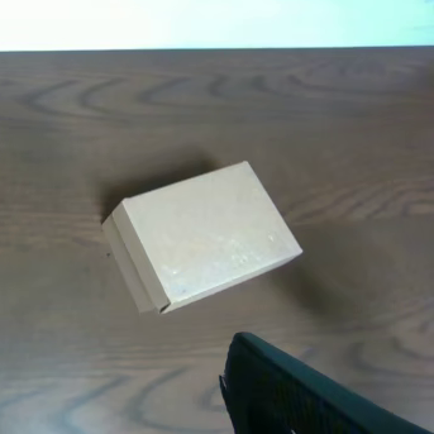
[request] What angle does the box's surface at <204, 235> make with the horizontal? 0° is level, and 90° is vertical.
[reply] 1 degree
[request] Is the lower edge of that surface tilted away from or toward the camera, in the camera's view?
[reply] Toward
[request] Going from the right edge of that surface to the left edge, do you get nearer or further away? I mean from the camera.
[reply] Nearer
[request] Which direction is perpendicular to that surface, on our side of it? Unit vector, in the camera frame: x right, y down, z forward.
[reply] [0.48, -0.37, -0.80]
